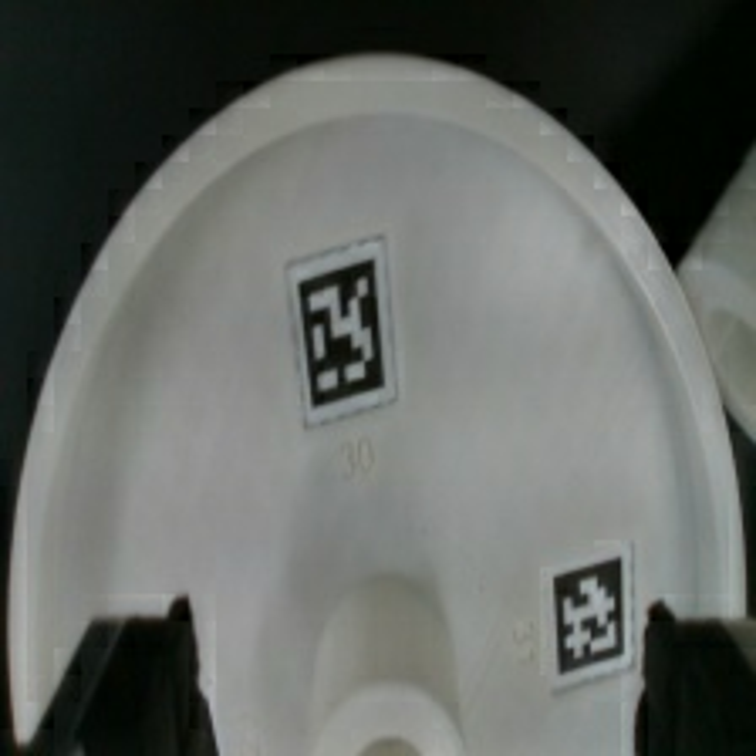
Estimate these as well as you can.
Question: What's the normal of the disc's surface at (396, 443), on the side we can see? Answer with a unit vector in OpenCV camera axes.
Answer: x=0.05, y=0.34, z=-0.94

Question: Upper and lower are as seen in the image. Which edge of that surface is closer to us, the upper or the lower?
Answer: the upper edge

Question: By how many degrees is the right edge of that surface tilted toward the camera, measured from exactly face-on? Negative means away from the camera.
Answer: -5

